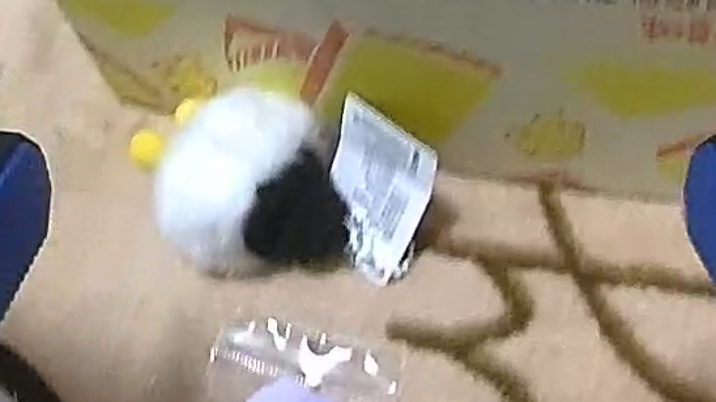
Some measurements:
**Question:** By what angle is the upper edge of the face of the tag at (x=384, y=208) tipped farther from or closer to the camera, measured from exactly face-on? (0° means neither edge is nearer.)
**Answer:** Closer by 7 degrees.

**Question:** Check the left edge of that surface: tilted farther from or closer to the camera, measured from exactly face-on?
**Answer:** Farther.

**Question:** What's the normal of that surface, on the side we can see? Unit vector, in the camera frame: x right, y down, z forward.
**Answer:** (-0.71, 0.08, -0.70)

